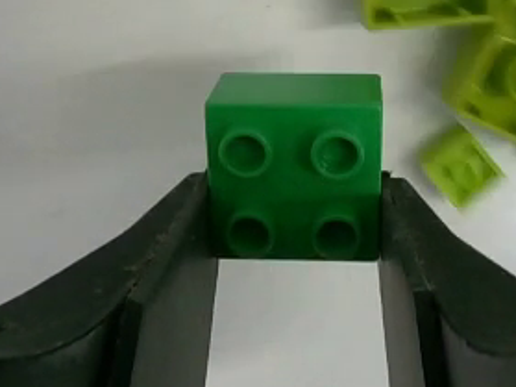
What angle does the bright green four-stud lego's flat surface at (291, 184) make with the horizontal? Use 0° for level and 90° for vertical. 7°
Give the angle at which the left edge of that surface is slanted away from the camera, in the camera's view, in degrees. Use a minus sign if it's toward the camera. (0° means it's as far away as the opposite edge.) 5
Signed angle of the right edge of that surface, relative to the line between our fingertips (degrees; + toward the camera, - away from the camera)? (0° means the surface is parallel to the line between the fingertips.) 2
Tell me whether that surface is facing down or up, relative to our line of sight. down
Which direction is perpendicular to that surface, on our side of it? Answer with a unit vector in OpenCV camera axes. x=-0.12, y=0.39, z=-0.91
